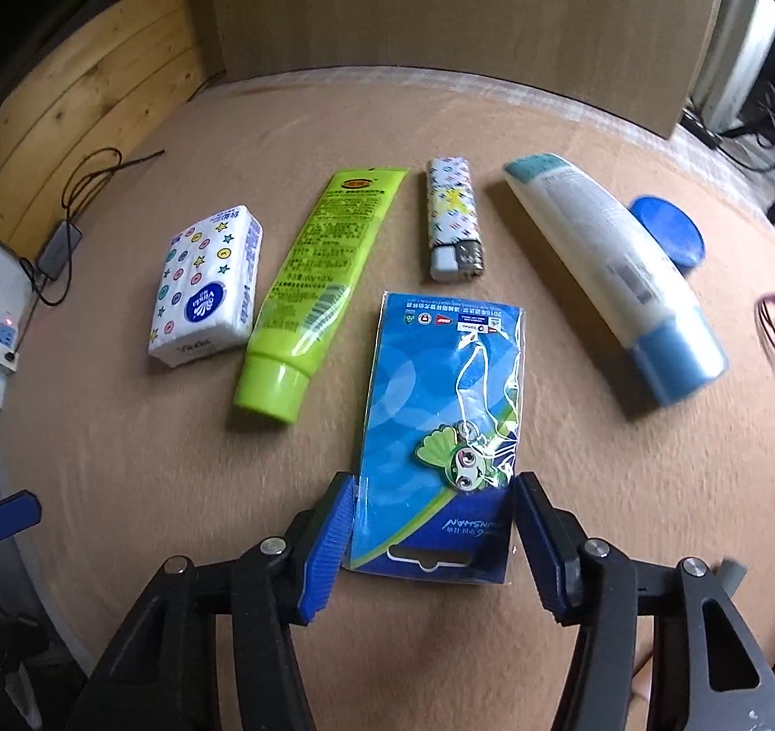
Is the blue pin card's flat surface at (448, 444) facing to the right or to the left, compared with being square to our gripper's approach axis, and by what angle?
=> 2° left
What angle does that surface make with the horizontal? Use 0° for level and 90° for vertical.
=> 2°
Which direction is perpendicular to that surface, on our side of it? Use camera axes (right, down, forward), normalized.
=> x=-0.15, y=-0.34, z=-0.93
